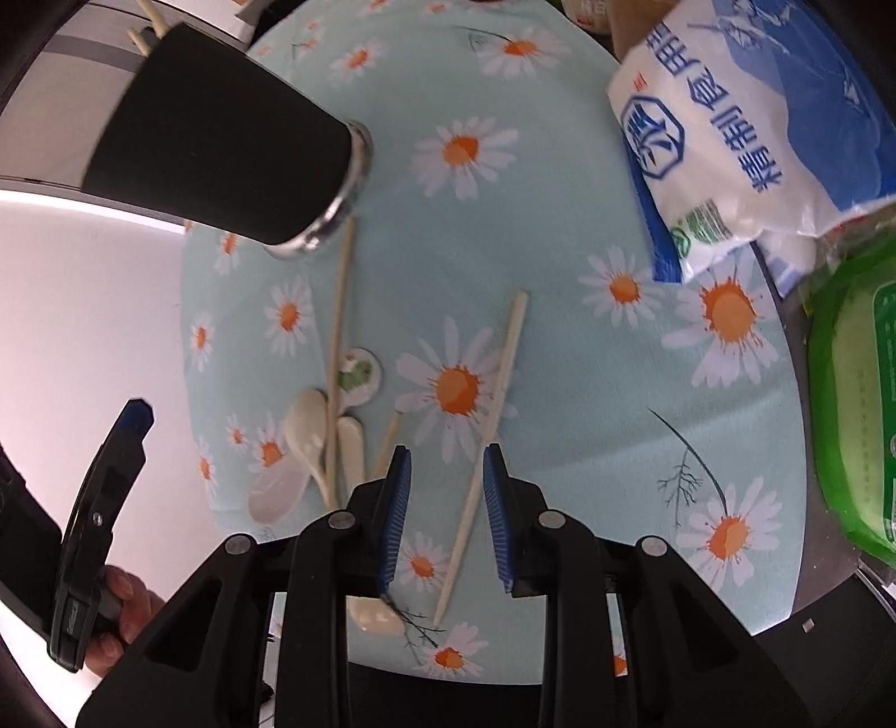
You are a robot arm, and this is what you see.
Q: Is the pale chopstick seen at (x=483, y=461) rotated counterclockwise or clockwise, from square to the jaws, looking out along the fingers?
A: Clockwise.
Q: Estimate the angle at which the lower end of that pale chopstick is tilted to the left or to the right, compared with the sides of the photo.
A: To the left by 15 degrees.
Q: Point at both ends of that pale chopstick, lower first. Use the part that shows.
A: (x=434, y=625) and (x=521, y=291)
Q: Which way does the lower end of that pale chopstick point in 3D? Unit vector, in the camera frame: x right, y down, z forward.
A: x=-0.21, y=0.98, z=0.06
